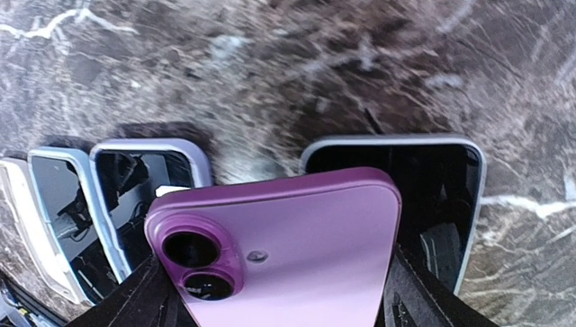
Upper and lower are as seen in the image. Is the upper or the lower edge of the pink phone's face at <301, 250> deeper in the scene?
Lower
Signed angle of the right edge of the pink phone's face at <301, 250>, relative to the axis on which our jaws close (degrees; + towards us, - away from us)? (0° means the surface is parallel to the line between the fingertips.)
-2
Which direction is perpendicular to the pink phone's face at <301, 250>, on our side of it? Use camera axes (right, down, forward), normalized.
(0.06, 0.45, -0.89)
